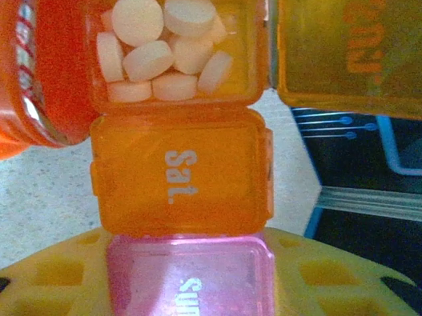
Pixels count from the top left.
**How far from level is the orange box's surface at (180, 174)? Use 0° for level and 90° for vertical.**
54°

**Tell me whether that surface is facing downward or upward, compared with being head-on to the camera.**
downward

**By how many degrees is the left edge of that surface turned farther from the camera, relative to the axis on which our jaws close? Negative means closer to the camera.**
6

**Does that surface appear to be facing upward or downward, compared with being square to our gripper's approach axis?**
upward

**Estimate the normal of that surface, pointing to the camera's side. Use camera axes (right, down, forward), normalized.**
[-0.05, 0.25, -0.97]

